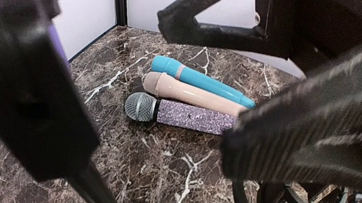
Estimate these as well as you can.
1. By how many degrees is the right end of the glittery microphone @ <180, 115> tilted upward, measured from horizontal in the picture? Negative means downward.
-12
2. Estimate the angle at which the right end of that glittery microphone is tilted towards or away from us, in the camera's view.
Away from us by 3°.
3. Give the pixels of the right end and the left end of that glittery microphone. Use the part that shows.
<235, 128> and <125, 104>
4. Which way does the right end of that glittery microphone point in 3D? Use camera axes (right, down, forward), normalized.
[0.98, 0.21, 0.04]
